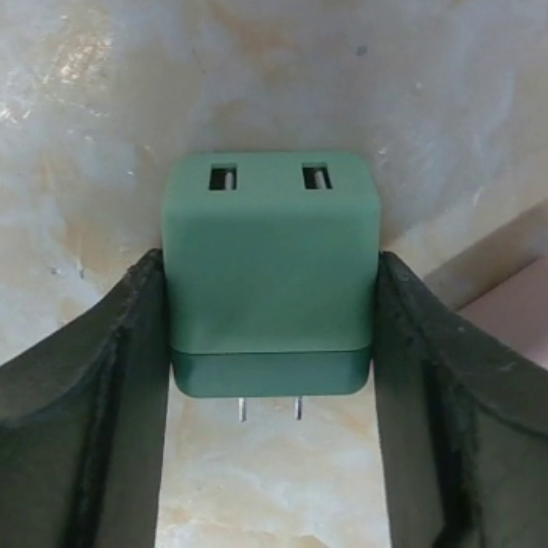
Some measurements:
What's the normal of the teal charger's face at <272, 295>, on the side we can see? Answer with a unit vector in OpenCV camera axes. x=0.03, y=0.42, z=-0.91
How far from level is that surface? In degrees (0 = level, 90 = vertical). 10 degrees
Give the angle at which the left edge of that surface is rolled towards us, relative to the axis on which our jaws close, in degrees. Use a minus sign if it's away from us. 2
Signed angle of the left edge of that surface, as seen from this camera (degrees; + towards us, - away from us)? 2
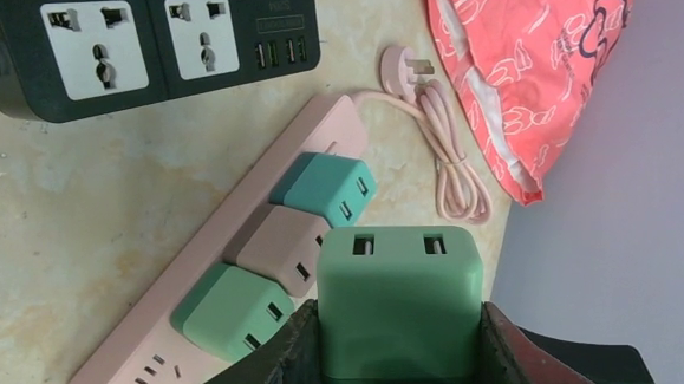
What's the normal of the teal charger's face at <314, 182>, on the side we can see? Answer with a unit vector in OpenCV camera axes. x=-0.38, y=-0.65, z=-0.66
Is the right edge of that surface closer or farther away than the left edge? Closer
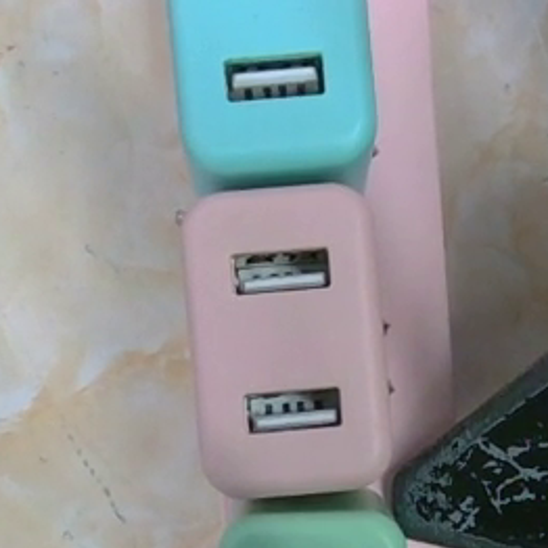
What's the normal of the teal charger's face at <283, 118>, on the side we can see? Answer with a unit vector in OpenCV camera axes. x=-0.07, y=-0.16, z=-0.98
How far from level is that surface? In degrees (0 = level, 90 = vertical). 3 degrees
